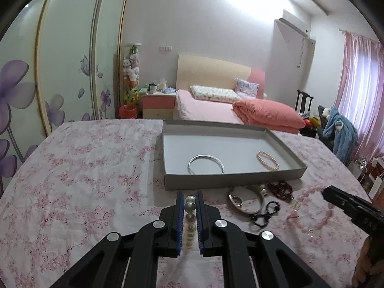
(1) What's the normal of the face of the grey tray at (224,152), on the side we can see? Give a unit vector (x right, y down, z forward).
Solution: [0.12, -0.84, -0.52]
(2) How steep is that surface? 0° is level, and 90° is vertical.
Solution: 1 deg.
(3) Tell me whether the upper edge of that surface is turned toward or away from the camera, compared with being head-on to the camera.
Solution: Away from the camera.
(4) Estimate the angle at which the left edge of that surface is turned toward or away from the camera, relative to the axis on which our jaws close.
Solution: 6 deg toward the camera.
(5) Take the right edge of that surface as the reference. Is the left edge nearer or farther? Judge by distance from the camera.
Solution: Nearer.
